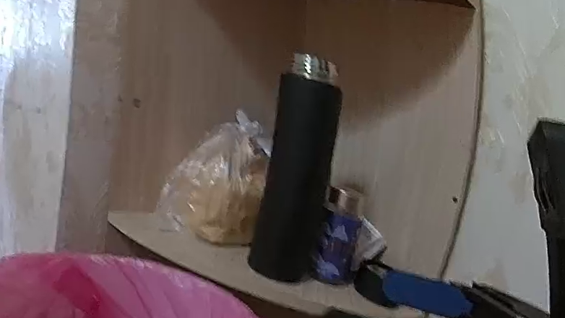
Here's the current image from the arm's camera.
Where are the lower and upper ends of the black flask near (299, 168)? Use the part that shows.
(277, 280) and (308, 54)

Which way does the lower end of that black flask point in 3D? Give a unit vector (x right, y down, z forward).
(-0.18, 0.98, 0.10)

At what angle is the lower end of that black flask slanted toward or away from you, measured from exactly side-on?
7° away.

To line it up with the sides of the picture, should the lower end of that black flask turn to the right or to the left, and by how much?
Turn it 8° right.

